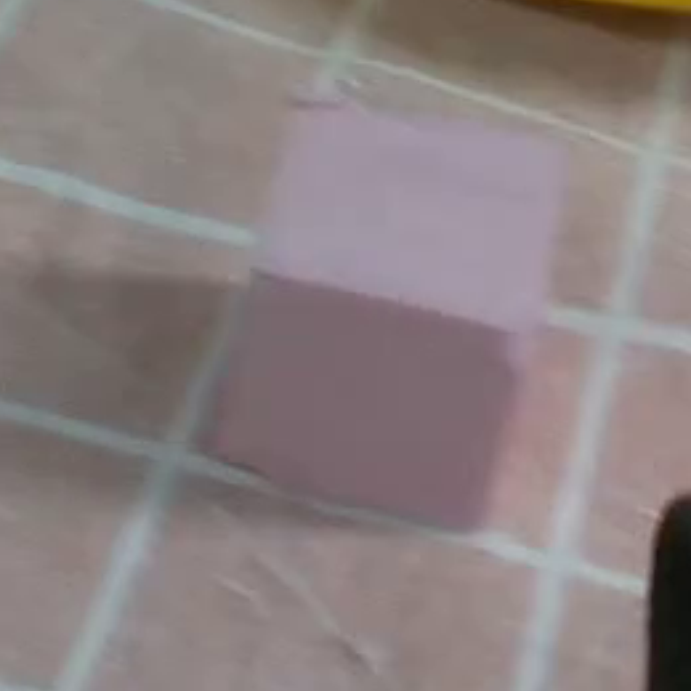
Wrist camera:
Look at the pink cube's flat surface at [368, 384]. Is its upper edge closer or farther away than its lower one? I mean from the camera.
closer
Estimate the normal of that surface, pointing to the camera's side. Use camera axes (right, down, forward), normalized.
[-0.19, 0.67, -0.71]
